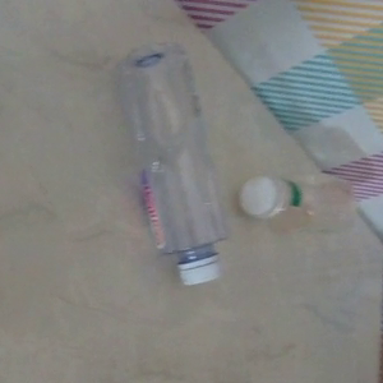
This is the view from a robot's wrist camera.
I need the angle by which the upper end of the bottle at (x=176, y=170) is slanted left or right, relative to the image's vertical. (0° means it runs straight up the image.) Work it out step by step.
Ends: upper (x=149, y=46); lower (x=201, y=283)
Result: Left by 12°.
